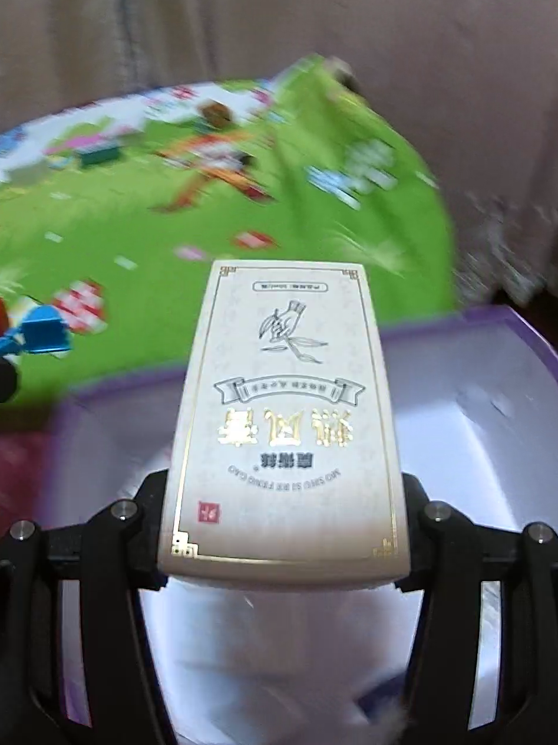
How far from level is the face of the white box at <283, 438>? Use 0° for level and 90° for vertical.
3 degrees
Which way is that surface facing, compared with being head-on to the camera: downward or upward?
upward
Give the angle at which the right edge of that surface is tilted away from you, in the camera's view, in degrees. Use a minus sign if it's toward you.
2
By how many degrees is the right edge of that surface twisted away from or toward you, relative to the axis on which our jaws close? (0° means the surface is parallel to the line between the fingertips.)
1 degree away from me
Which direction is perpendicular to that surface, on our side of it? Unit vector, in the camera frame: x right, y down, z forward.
[0.02, -0.56, -0.83]
